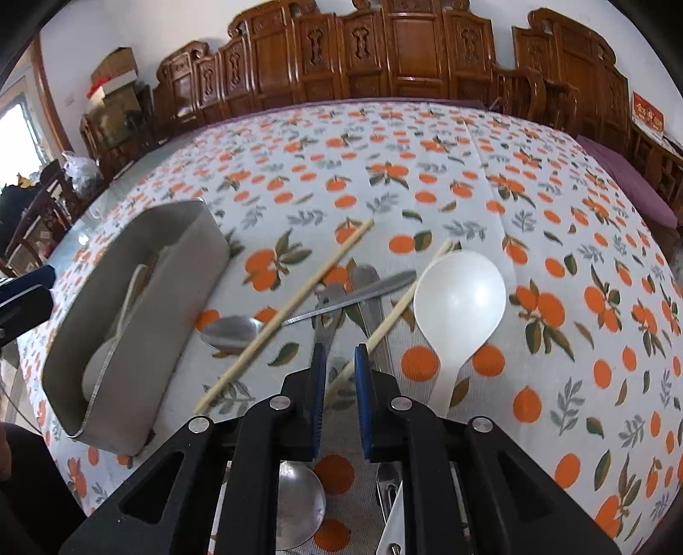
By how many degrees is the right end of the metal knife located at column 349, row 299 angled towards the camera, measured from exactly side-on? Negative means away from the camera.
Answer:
-6
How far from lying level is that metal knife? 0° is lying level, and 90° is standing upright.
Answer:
0 degrees
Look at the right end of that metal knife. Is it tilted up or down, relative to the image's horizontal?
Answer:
Up
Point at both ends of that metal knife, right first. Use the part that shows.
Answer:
column 416, row 274 and column 282, row 324
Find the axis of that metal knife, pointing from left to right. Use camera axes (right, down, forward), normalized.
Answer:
[0.93, -0.34, 0.10]
